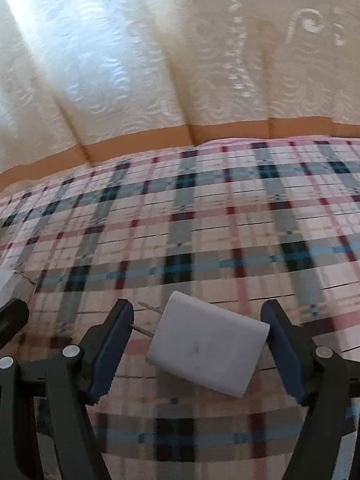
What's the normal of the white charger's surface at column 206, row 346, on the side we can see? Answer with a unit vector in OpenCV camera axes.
(-0.16, -0.32, -0.93)

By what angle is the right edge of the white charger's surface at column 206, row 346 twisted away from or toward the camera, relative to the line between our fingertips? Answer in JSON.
{"direction": "toward", "degrees": 6}

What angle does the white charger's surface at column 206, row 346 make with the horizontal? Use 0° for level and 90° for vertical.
24°

